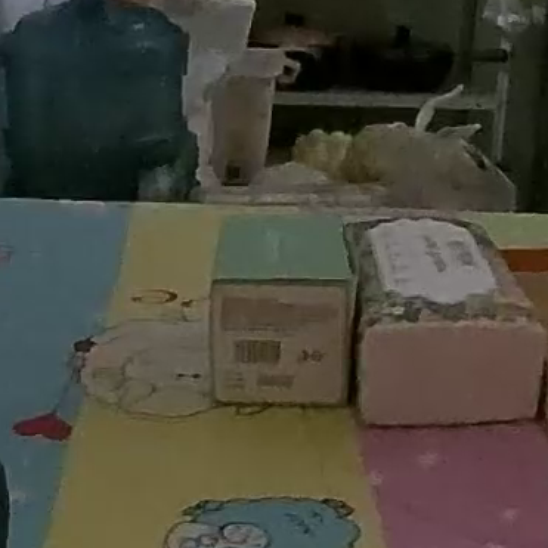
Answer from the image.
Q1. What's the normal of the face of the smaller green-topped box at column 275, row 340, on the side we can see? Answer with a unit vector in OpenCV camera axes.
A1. x=-0.03, y=0.35, z=-0.94

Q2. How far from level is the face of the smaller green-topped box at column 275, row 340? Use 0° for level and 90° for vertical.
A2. 88 degrees

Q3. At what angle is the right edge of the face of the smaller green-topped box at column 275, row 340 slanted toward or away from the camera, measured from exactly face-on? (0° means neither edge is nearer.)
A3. toward the camera by 2 degrees

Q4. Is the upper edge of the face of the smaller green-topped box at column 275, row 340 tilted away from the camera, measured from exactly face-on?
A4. nope

